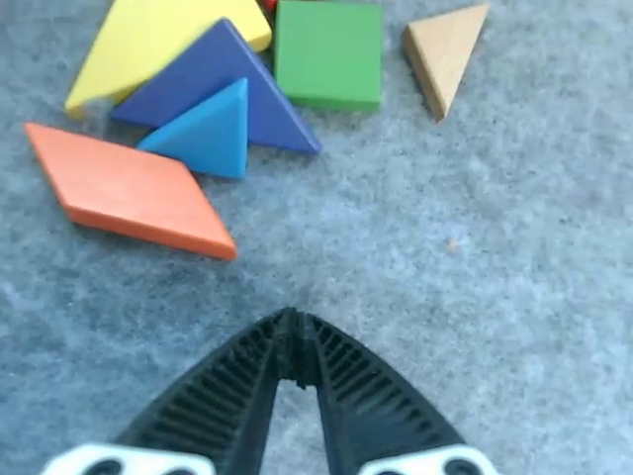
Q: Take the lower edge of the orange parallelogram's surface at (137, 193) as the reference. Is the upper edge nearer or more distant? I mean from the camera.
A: More distant
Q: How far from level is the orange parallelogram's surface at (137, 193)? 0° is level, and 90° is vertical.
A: 15°
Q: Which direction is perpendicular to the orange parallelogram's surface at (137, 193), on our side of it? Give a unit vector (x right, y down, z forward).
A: (0.20, -0.41, -0.89)
